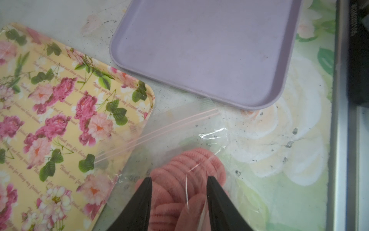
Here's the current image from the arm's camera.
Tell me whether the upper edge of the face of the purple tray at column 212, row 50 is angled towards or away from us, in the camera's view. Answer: away
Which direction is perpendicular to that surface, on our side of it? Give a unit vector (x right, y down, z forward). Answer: (-0.08, -0.22, -0.97)
